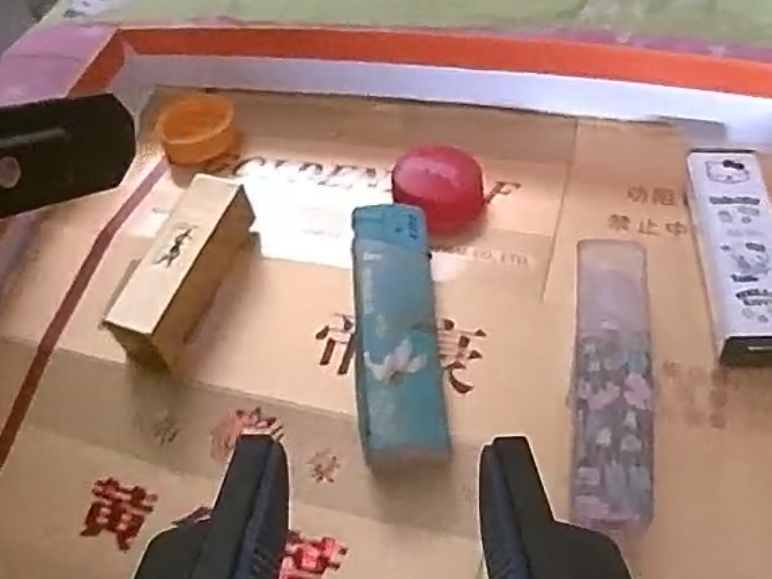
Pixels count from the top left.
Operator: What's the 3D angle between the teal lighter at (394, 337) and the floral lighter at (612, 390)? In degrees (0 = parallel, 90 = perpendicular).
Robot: 10 degrees.
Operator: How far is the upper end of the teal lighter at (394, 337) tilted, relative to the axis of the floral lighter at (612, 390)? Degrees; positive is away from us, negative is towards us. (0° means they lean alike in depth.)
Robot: 3
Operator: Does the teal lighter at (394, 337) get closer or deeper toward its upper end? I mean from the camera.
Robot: Deeper.
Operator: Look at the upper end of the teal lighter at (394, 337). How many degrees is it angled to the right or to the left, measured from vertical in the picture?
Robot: To the left by 2 degrees.
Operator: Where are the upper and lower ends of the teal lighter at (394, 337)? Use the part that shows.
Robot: (388, 203) and (400, 471)
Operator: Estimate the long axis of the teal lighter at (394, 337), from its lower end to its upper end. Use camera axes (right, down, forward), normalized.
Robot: x=-0.03, y=-0.82, z=0.57
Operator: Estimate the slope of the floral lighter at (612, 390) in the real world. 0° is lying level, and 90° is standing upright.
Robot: 5 degrees.
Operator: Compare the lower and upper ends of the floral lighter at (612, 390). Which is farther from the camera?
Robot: The upper end.
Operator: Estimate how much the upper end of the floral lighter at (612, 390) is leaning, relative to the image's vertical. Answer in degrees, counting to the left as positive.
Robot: 0
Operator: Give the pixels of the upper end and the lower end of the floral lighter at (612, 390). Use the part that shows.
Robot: (610, 238) and (610, 541)
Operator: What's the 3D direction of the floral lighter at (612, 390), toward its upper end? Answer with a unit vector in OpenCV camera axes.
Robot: x=0.13, y=-0.83, z=0.53
